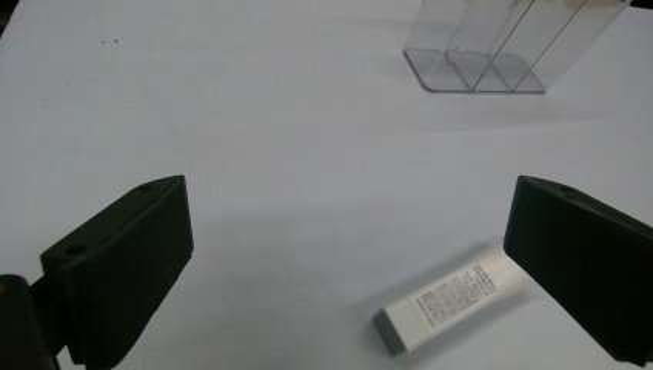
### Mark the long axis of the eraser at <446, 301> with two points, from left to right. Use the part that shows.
<381, 339> and <515, 262>

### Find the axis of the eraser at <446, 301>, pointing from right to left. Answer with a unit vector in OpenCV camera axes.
[-0.88, 0.30, -0.37]

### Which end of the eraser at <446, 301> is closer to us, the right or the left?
the left end

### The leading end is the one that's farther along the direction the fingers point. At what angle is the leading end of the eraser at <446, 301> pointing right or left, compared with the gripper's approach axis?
63° right

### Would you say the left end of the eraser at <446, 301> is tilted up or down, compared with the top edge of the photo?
down

